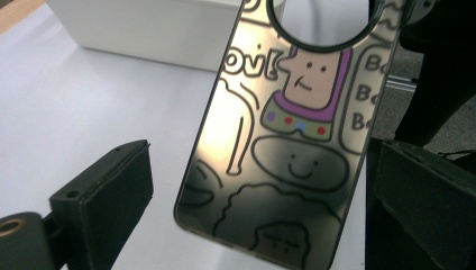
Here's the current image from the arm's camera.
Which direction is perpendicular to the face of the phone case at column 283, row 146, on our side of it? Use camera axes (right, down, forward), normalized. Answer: x=-0.12, y=-0.12, z=-0.99
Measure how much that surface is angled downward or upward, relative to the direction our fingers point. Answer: up by 25°
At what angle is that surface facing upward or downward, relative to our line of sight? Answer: up by 4°
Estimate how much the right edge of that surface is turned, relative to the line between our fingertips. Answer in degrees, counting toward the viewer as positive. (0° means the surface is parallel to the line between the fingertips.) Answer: 7
